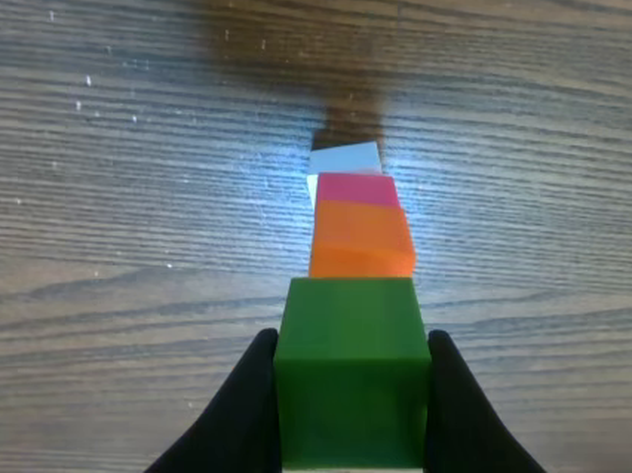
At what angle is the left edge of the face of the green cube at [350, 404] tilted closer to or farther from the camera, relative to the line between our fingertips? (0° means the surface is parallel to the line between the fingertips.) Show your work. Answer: Normal (right, down, forward): x=-0.07, y=0.23, z=-0.97
Line between the fingertips: x=1.00, y=0.03, z=-0.07
Result: closer to the camera by 1 degree
